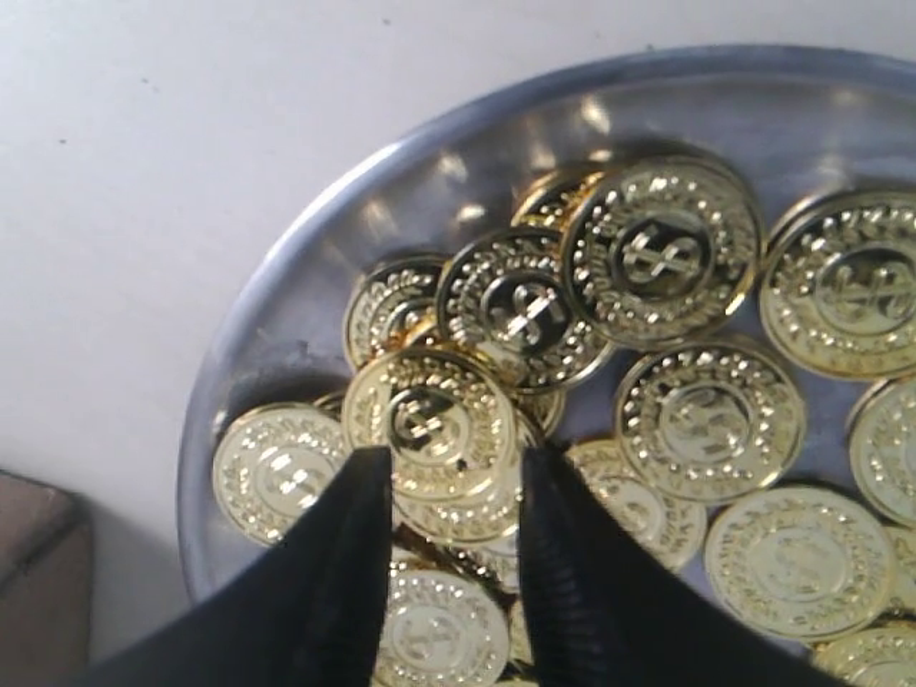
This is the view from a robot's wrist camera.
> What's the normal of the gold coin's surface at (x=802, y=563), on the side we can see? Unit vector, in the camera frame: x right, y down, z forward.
(-0.21, 0.30, -0.93)
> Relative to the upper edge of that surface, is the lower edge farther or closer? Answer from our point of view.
Farther.
